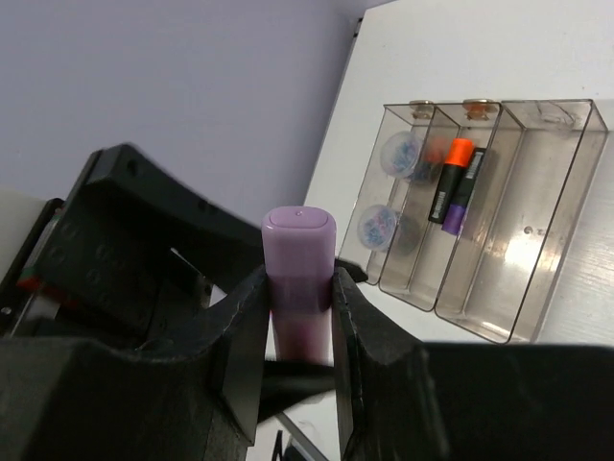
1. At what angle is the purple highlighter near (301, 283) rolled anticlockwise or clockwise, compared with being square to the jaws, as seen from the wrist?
0°.
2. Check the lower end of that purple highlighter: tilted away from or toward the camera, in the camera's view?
Away.
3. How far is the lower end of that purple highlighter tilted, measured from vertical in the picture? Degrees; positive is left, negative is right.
-2
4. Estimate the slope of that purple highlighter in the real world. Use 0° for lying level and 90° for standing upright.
32°.
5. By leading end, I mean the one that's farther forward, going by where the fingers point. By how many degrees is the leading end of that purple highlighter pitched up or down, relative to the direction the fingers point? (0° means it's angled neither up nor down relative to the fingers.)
Up by 73°.
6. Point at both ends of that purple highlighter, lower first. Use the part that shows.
(304, 365) and (298, 206)
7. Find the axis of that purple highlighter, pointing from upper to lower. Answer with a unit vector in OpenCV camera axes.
x=0.02, y=0.83, z=0.55
